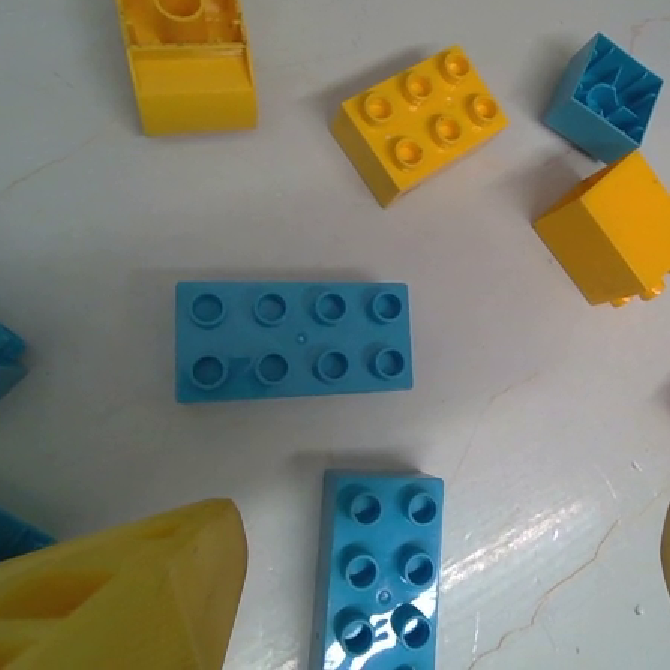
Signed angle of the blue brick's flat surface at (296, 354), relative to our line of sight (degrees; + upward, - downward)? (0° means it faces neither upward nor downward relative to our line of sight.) 6
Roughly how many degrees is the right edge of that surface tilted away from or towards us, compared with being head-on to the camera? 7 degrees away
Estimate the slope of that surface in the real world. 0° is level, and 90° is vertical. 1 degree
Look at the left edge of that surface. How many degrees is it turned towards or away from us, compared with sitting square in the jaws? 22 degrees towards
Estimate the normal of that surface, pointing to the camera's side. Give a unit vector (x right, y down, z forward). x=0.19, y=-0.13, z=-0.97
